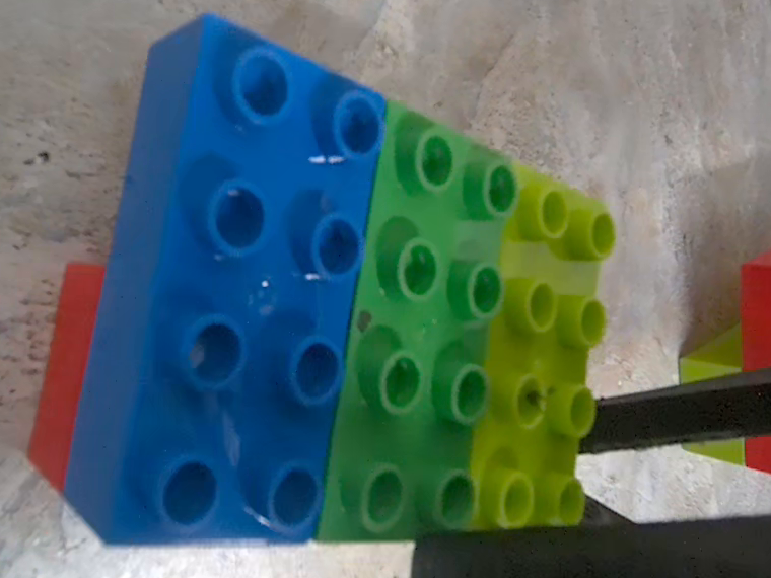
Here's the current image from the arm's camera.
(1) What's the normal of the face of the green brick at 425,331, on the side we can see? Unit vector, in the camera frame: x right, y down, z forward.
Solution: x=0.64, y=0.09, z=-0.76
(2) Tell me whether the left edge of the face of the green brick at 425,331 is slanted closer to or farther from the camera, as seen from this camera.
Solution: closer
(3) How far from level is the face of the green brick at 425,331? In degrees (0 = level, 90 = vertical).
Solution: 3°
